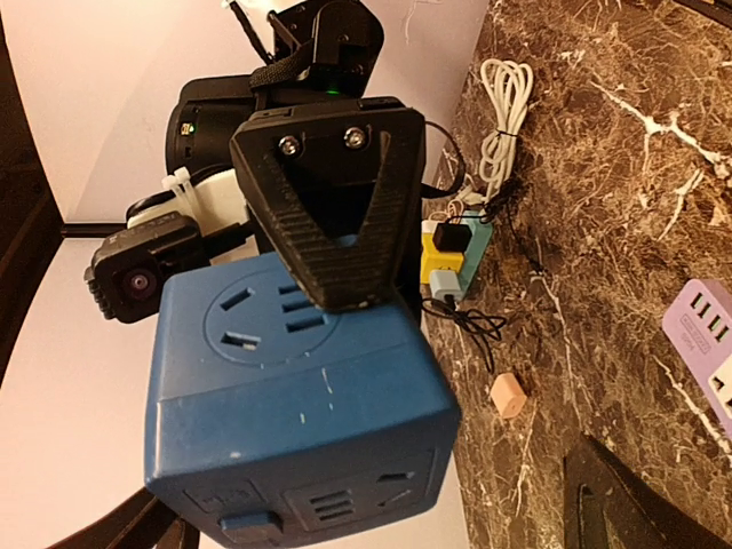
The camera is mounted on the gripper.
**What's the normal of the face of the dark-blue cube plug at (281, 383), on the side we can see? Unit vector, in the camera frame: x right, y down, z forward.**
x=-0.01, y=-0.76, z=-0.65

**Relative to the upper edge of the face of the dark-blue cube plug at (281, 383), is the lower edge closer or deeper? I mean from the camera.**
closer

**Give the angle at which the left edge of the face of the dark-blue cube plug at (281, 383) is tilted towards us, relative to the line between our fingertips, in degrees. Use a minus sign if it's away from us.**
0

